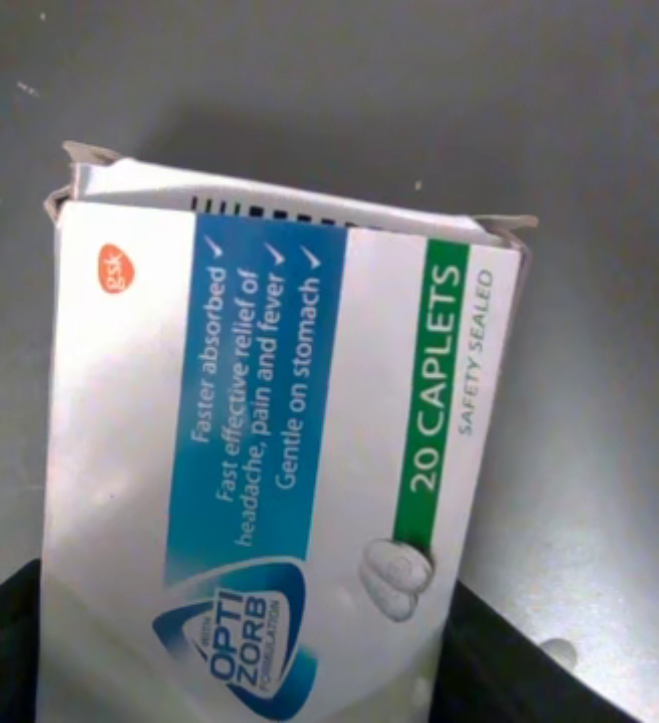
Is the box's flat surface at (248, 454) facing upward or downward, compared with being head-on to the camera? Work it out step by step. Normal (right, down, forward): x=0.12, y=0.08, z=-0.99
Result: Down.
